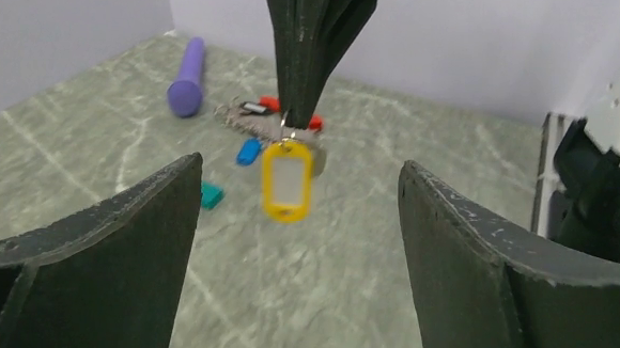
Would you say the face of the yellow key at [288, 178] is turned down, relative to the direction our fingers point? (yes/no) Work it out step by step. Normal (right, down, forward): (-0.26, 0.36, -0.89)
Fingers: (0.02, -0.85, 0.52)
Result: No.
